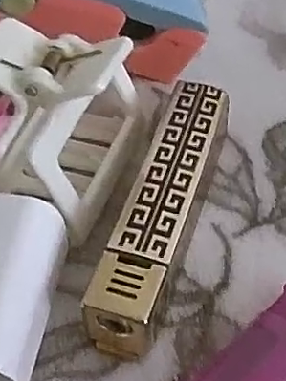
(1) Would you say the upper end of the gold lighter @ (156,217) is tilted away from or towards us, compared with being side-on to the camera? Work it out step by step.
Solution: Ends: upper (208,83); lower (101,352)
Axis, lower to upper (right, down, forward): [0.31, -0.73, 0.60]
Result: Away from us
